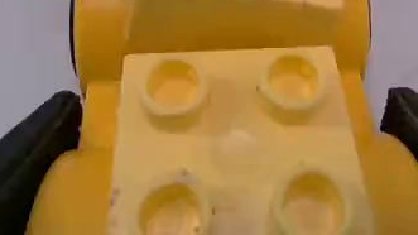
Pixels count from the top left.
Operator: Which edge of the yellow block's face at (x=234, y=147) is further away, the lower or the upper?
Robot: the upper edge
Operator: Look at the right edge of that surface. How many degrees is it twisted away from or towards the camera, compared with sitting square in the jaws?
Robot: 5 deg away from the camera
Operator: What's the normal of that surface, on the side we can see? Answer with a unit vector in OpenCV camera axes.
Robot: (0.03, -0.50, -0.87)
